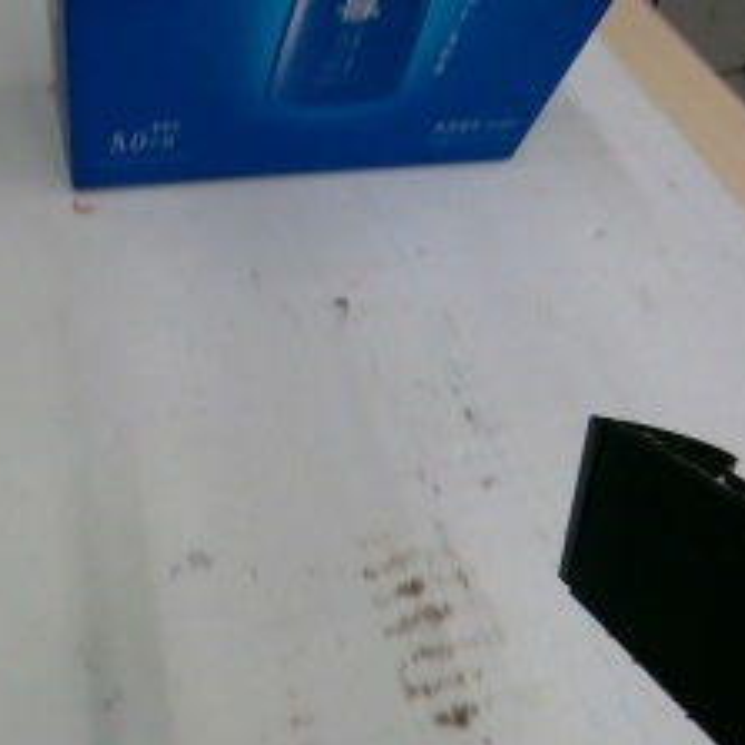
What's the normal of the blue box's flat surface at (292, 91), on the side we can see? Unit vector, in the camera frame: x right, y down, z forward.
[0.32, 0.83, -0.45]
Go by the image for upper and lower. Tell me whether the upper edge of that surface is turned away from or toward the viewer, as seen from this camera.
Toward
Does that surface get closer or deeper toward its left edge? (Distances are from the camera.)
Closer
